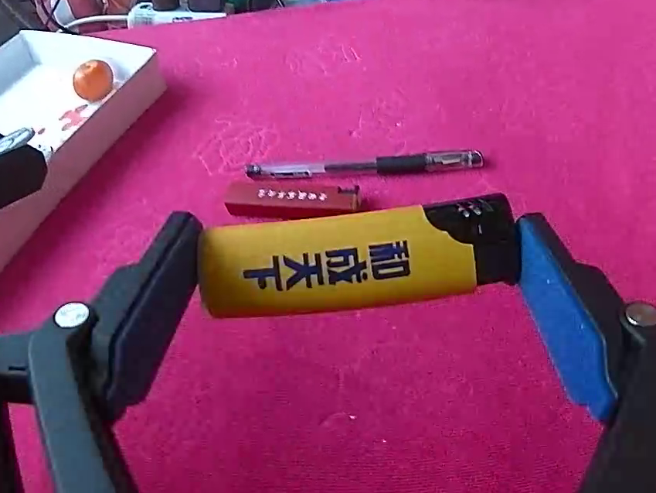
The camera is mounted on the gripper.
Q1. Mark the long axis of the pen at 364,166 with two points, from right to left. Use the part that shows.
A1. 483,157 and 246,172

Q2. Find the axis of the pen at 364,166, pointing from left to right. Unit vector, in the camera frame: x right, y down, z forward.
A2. (0.97, -0.02, -0.24)

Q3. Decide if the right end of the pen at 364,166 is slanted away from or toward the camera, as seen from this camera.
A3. toward

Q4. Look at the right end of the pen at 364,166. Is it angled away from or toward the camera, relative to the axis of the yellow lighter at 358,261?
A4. toward

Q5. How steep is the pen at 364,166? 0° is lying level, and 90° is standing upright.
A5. 2°

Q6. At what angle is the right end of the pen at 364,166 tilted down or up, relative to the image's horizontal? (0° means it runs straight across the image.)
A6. 3° up

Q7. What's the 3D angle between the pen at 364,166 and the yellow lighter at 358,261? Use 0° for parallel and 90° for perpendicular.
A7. 12°

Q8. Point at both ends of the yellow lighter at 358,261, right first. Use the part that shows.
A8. 517,232 and 198,278

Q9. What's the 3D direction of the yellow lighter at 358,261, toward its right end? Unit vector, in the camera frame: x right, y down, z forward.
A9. (0.99, -0.14, -0.08)

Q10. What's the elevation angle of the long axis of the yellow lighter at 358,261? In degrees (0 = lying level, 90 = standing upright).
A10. 2°

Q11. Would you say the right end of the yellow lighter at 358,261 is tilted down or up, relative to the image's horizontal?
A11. up

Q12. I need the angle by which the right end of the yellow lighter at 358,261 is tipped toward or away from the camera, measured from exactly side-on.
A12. 1° toward

